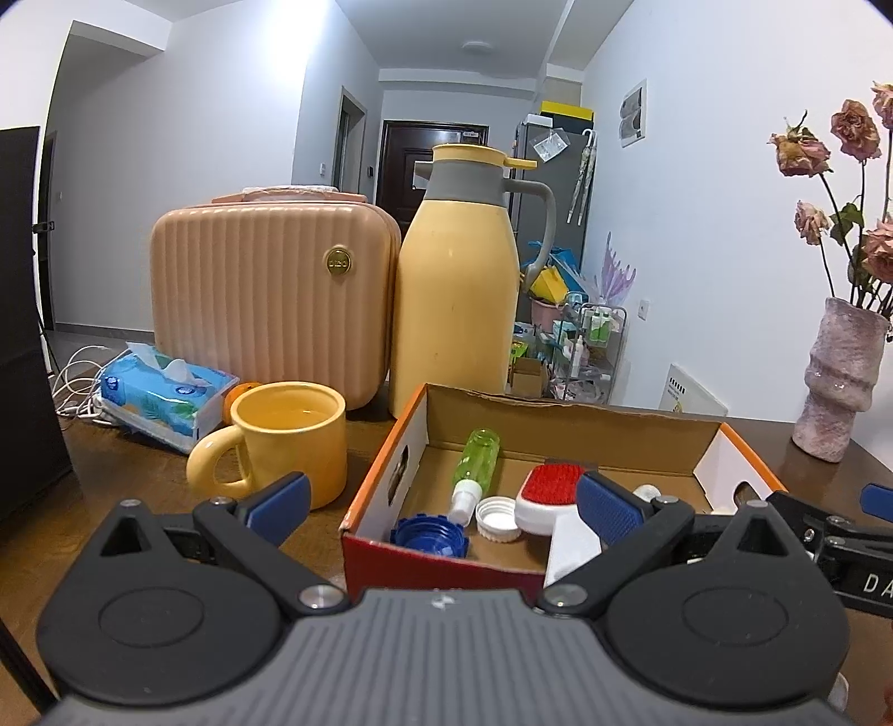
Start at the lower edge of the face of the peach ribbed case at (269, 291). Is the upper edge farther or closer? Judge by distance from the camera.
closer
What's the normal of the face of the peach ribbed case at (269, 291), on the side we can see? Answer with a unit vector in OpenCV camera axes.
(-0.01, 0.32, -0.95)
